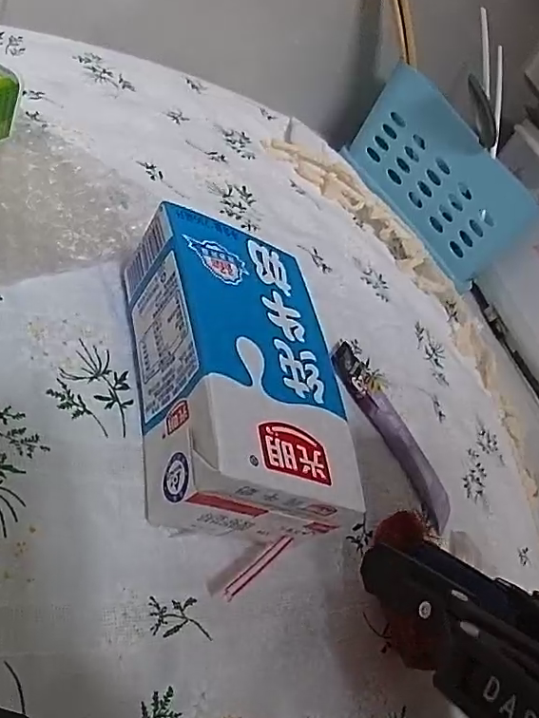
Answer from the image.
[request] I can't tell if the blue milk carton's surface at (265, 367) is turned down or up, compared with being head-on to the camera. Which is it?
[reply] up
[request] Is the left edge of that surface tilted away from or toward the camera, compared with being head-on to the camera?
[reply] toward
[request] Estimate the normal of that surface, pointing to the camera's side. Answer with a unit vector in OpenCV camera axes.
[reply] x=0.63, y=-0.53, z=-0.57
